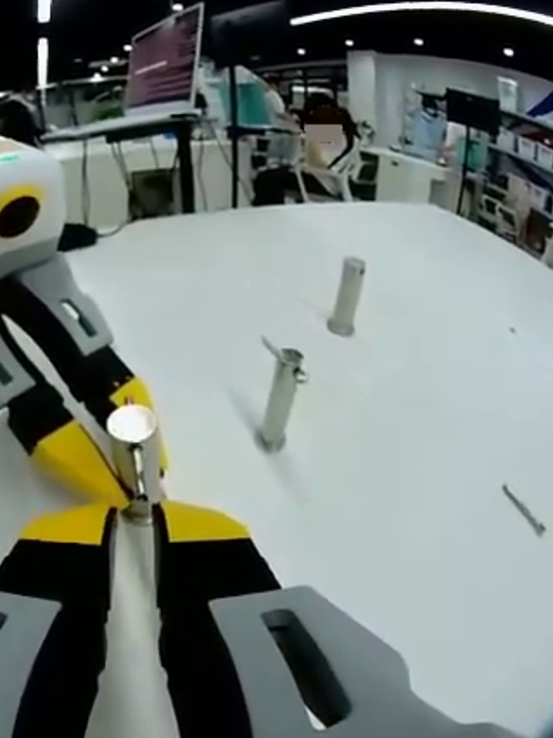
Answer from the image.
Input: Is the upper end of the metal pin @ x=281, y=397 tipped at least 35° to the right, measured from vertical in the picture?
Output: No
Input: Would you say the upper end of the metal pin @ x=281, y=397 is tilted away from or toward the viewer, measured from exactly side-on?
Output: Toward
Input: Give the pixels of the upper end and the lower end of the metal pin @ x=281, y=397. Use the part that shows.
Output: x=294, y=345 and x=267, y=448
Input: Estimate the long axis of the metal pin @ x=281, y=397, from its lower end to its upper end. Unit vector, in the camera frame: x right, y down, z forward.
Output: (0.16, -0.78, -0.61)
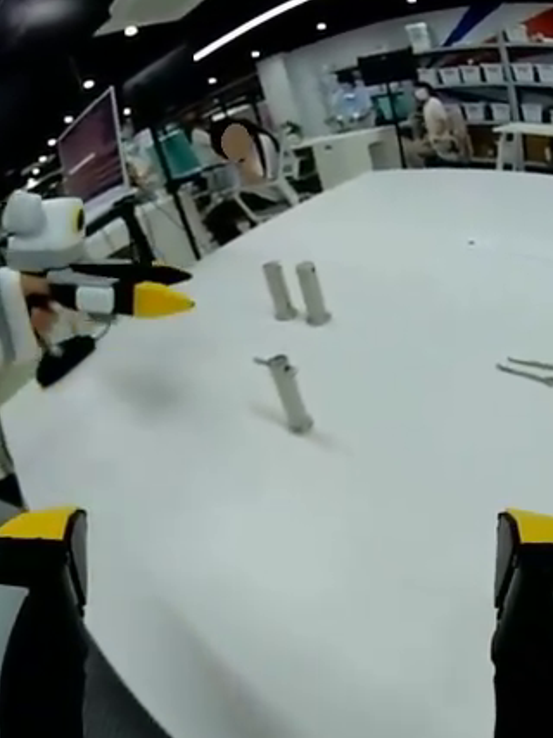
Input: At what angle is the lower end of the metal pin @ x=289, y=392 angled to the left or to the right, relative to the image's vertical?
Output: Right by 19°
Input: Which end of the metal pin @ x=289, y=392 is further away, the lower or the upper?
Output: Lower
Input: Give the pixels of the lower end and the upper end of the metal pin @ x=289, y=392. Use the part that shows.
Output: x=302, y=432 and x=275, y=352
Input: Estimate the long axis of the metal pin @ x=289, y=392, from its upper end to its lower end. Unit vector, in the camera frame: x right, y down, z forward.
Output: (0.27, 0.77, 0.57)
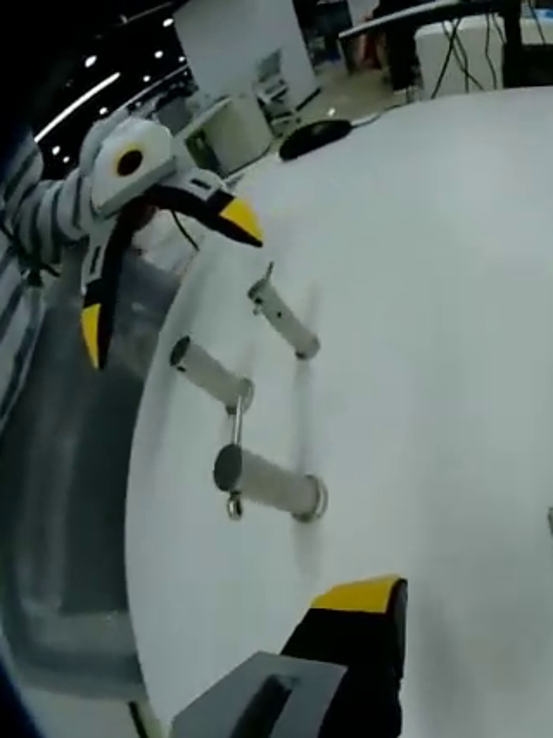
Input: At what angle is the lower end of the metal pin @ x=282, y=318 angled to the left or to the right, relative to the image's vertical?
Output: Right by 40°
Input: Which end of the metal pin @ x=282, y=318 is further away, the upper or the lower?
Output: Lower
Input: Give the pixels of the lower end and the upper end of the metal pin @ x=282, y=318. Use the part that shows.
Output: x=314, y=355 and x=251, y=280
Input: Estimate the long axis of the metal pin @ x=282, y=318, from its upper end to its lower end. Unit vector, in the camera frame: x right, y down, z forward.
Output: (0.61, 0.55, 0.57)
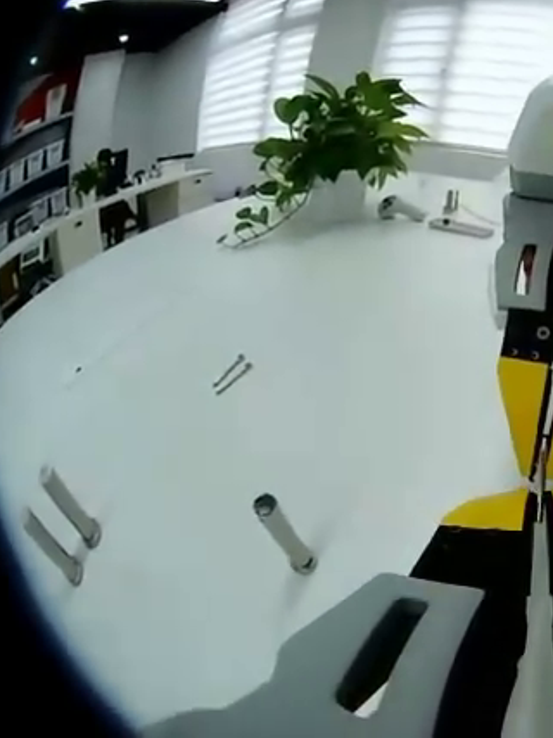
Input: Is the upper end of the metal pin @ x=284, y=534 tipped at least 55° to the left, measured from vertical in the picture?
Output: No
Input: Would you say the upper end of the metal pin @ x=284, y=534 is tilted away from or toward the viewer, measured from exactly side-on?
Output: Toward
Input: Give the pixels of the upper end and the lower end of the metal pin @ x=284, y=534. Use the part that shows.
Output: x=258, y=496 and x=311, y=571
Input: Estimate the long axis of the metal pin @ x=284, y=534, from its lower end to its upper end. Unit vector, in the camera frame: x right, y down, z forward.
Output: (-0.22, -0.81, -0.54)
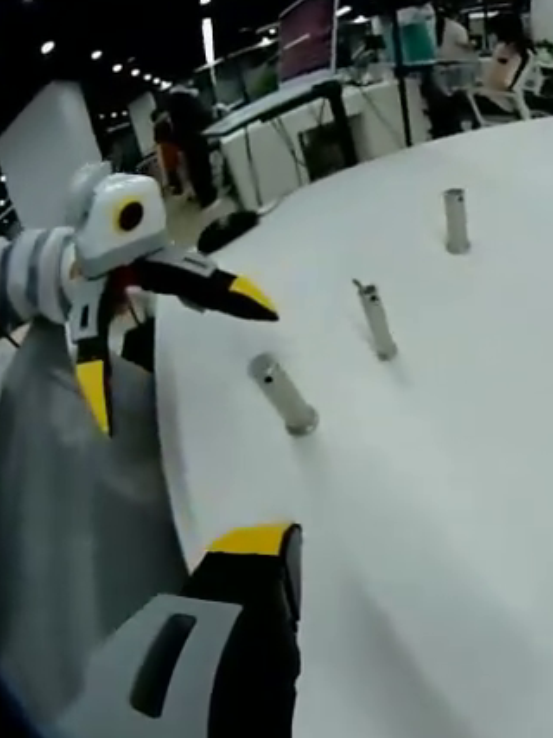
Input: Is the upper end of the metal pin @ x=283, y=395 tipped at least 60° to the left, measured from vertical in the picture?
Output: No
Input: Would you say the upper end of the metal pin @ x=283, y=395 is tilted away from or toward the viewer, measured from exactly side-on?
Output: Toward
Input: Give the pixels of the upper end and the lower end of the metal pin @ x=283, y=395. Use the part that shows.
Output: x=257, y=356 and x=310, y=432
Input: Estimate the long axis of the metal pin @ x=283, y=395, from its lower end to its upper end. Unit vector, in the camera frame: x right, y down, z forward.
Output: (-0.42, -0.63, -0.66)
